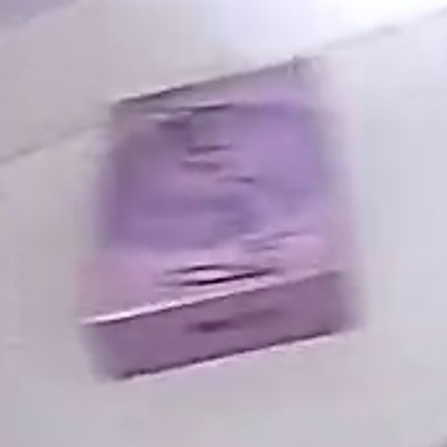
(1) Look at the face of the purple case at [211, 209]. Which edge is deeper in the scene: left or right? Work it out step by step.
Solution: Normal (right, down, forward): [-0.20, -0.81, -0.55]
Result: The left edge.
